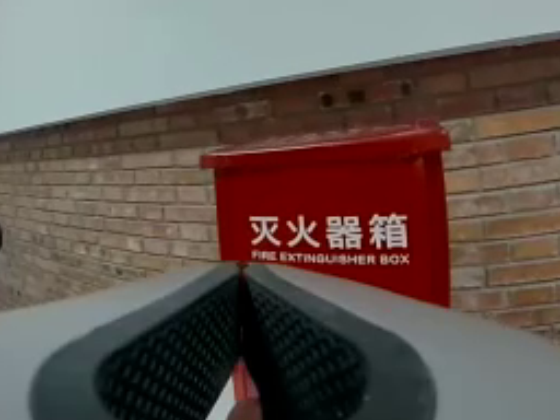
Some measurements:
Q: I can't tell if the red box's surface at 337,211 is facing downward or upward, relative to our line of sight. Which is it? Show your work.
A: Normal (right, down, forward): (-0.36, 0.23, -0.90)
Result: Down
